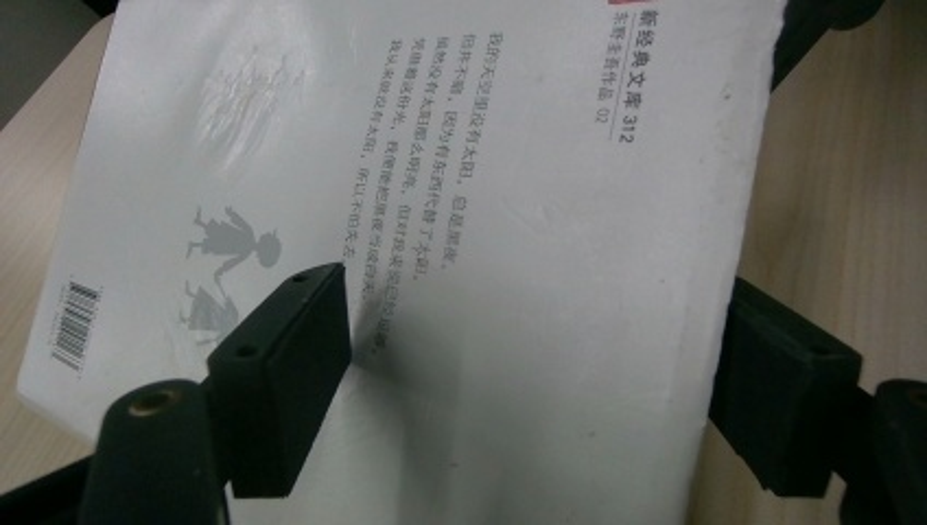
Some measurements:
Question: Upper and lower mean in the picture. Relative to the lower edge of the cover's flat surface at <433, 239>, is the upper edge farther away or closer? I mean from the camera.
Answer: Farther away

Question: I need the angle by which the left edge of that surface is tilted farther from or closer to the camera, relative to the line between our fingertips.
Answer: 27 degrees farther

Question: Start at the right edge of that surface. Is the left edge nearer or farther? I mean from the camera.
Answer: Farther

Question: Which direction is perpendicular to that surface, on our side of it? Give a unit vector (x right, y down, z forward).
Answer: x=-0.45, y=-0.14, z=-0.88

